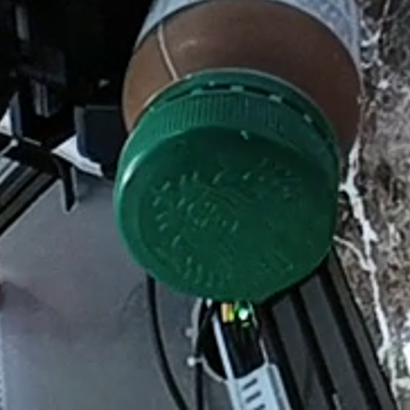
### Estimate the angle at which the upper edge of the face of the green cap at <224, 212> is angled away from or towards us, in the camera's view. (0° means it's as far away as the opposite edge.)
32° towards.

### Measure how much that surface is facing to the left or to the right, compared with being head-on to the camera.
5° left.

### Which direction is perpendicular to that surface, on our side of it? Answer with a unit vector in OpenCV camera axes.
(-0.09, 0.51, -0.85)

